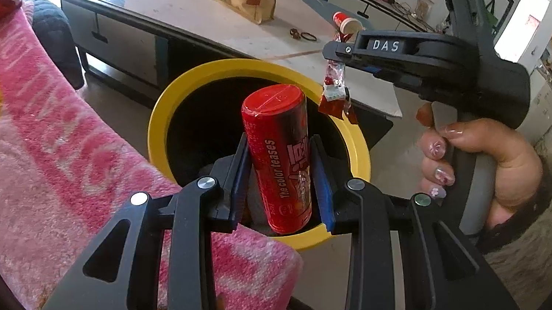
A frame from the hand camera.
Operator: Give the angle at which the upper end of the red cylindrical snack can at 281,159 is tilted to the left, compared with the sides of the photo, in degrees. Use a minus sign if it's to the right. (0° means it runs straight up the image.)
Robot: 8
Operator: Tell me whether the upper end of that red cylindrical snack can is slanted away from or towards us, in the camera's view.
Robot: Towards us.
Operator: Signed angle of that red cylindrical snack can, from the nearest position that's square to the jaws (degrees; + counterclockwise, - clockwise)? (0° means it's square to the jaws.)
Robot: 7
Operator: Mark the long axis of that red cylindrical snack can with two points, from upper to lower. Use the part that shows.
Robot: 272,85 and 292,233
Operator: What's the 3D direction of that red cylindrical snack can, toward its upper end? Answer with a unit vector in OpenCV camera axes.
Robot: (-0.12, -0.85, -0.51)
